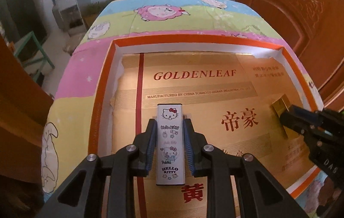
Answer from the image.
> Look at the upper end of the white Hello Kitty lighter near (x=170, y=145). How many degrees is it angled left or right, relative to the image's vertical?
Left by 1°
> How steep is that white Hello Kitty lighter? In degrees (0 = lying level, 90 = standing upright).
6°
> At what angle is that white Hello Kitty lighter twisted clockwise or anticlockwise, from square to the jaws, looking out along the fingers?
Anticlockwise by 1°
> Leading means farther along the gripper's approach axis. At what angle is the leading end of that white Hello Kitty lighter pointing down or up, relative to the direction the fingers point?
Up by 47°
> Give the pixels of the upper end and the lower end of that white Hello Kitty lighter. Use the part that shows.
(x=169, y=103) and (x=170, y=185)
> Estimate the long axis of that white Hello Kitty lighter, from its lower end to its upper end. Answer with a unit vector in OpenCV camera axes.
(-0.02, -0.94, 0.33)
